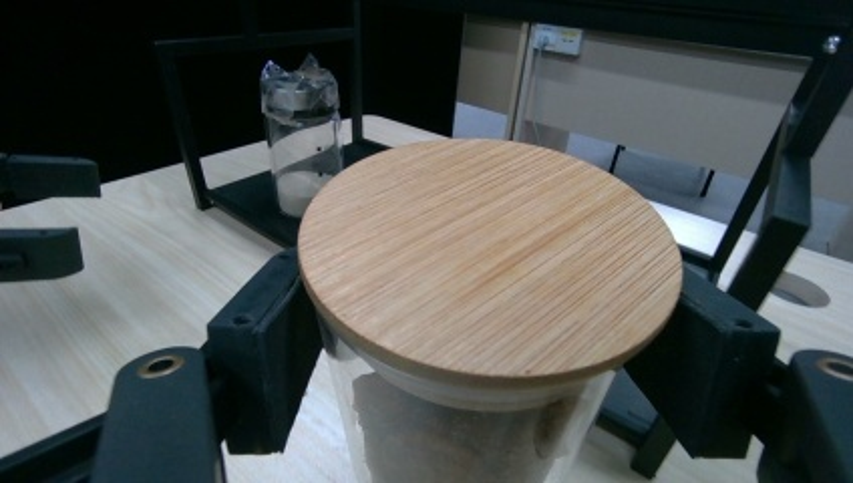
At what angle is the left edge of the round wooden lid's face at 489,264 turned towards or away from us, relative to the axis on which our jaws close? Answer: 2 degrees towards
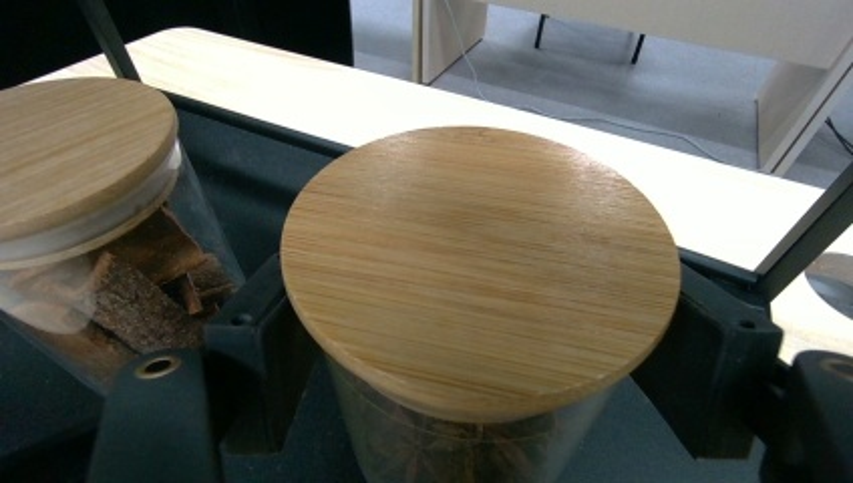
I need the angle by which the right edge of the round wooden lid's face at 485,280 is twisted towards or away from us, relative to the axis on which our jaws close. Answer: 1 degree towards
